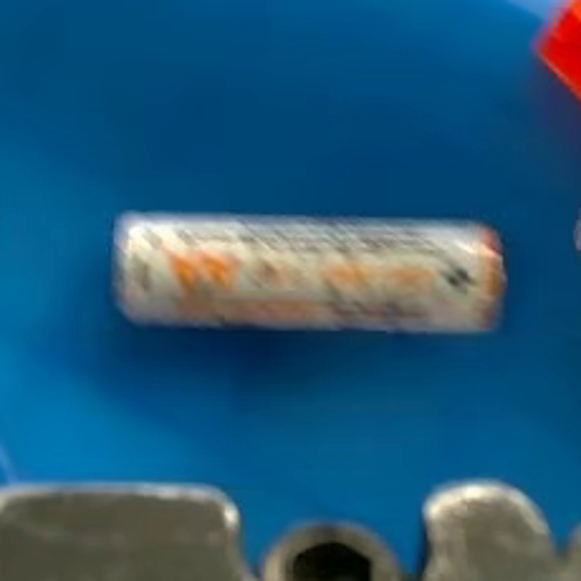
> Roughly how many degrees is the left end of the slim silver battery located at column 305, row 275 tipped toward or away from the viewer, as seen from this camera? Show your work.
Ends: left column 113, row 270; right column 504, row 280
Axis, right to left (right, down, forward): [-1.00, -0.03, -0.02]
Result: 2° toward
